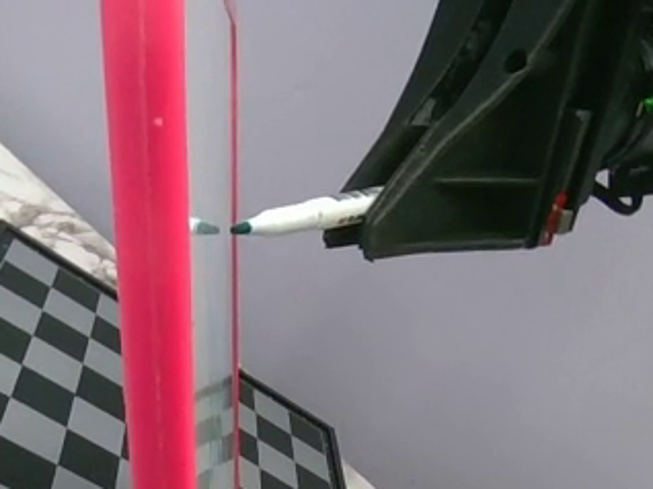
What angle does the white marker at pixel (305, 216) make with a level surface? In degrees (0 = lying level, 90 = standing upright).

22 degrees

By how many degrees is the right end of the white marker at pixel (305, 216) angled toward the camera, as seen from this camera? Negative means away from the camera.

-44

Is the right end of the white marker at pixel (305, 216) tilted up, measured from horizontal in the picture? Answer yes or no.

Yes

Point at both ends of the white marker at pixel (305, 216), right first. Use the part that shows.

(382, 201) and (231, 231)

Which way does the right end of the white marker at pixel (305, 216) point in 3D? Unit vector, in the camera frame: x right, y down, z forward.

[0.70, -0.14, 0.70]

